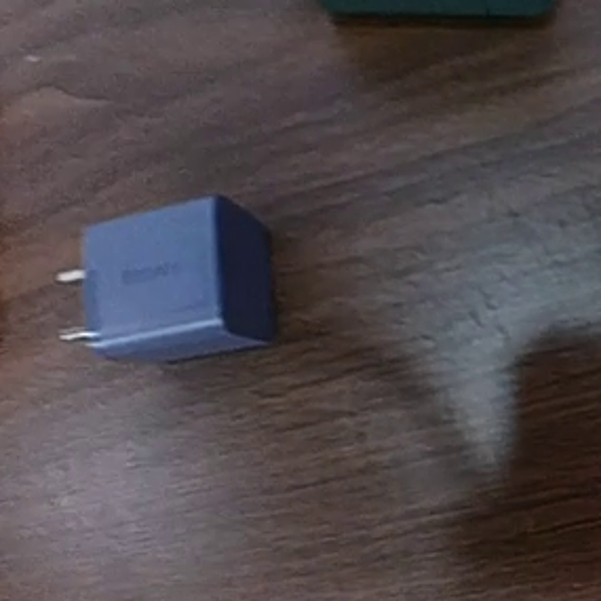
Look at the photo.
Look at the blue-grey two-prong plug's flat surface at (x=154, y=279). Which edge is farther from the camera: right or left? left
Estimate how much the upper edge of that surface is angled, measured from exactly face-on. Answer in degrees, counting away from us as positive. 10
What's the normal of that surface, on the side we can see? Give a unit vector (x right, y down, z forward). [-0.34, -0.12, -0.93]
